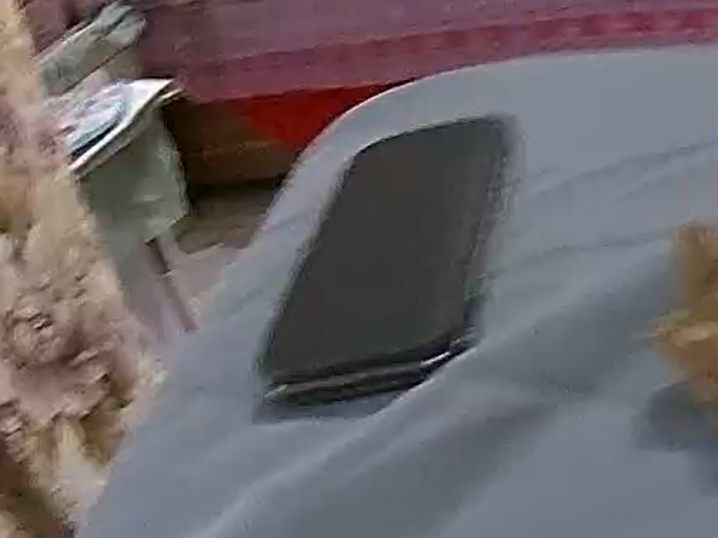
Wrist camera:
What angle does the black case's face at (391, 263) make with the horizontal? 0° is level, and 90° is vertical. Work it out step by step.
Normal (right, down, forward): [-0.38, -0.77, -0.51]
Up: [-0.37, -0.80, -0.48]
Result: 2 degrees
